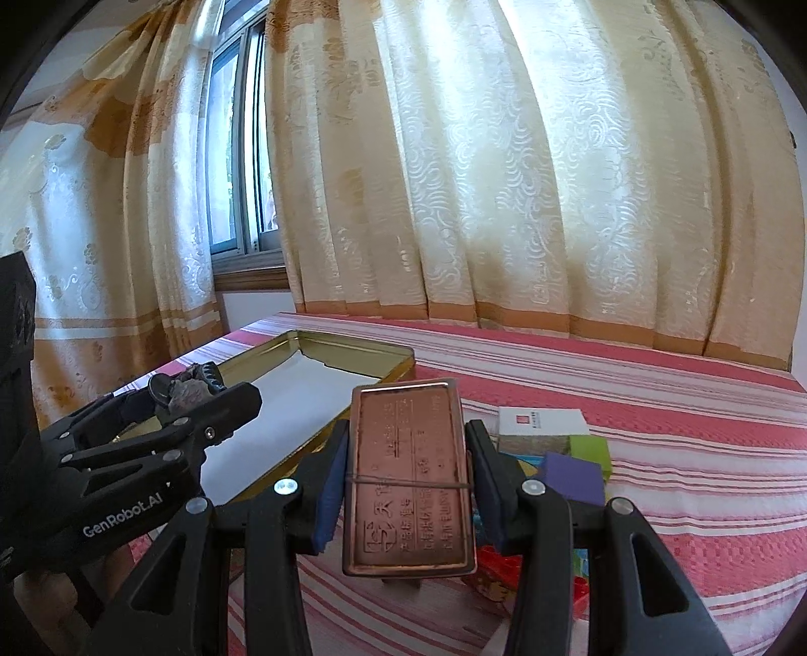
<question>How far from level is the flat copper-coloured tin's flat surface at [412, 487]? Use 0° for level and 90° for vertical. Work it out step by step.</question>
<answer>Normal (right, down, forward): (-0.13, -0.73, -0.67)
Up: (-0.07, -0.94, -0.33)
Result: 24°.</answer>
